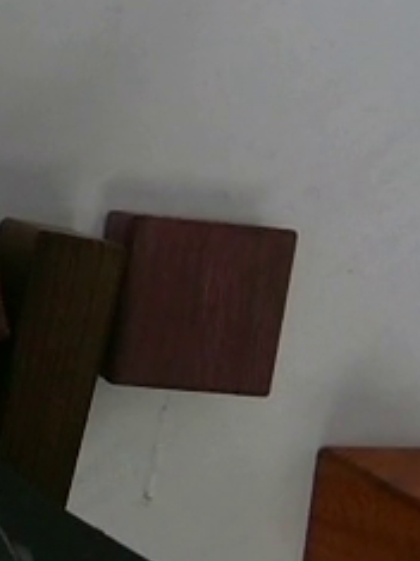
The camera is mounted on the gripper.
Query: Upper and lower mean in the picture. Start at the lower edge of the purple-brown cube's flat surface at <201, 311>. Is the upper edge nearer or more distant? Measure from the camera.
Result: Nearer.
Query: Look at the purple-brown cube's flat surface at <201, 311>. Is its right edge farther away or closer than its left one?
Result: Farther away.
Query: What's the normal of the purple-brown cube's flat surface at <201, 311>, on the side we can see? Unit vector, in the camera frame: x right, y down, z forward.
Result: x=0.44, y=0.12, z=-0.89
